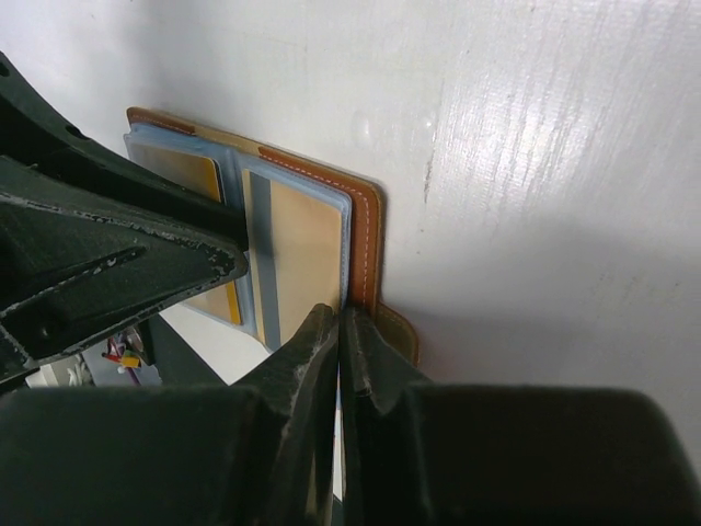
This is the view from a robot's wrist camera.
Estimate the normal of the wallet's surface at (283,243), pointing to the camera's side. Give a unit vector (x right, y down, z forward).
(-0.63, 0.39, -0.67)
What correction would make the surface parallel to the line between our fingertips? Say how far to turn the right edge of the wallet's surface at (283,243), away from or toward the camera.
Turn it away from the camera by 39 degrees
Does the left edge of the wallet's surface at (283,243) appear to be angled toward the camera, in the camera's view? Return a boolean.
False
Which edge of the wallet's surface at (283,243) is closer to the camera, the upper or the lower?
The upper edge
